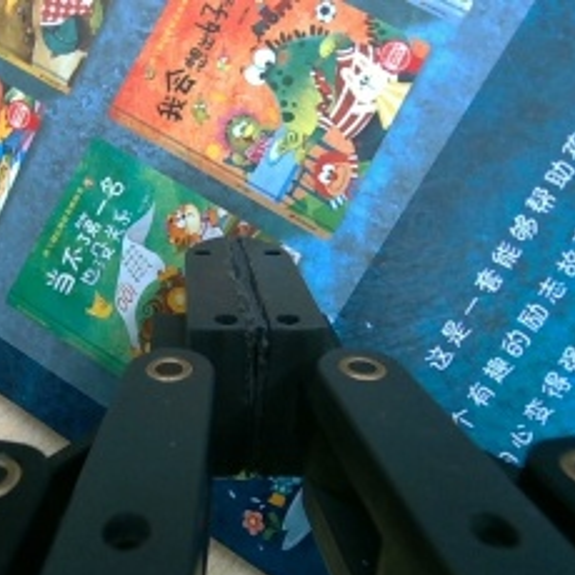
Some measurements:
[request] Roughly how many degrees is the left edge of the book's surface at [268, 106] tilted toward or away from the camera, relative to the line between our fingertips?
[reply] 8° away from the camera
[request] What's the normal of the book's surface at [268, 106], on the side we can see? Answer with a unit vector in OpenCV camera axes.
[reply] [0.03, -0.03, -1.00]
